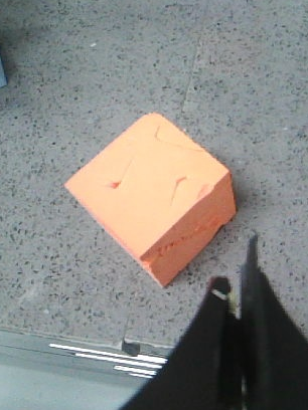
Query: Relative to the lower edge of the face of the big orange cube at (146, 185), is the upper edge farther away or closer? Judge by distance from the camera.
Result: Farther away
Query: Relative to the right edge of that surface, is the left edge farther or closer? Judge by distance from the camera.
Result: Farther
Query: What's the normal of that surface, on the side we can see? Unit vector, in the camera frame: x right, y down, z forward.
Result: [-0.20, -0.40, -0.89]
